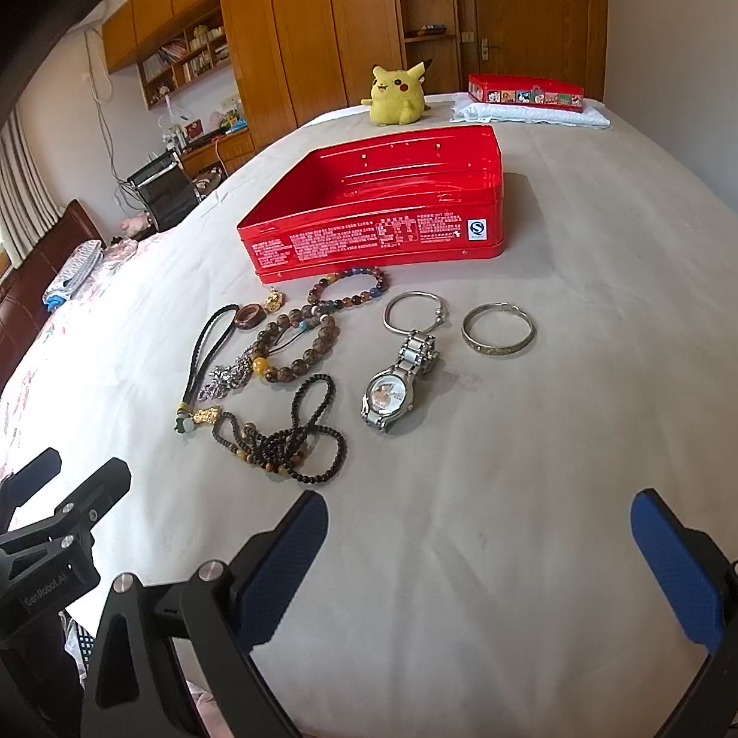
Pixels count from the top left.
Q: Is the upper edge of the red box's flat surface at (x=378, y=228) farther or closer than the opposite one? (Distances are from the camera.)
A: Closer
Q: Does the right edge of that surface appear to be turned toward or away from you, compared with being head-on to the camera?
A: Toward me
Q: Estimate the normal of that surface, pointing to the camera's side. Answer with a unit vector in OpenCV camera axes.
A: x=-0.17, y=0.76, z=-0.62
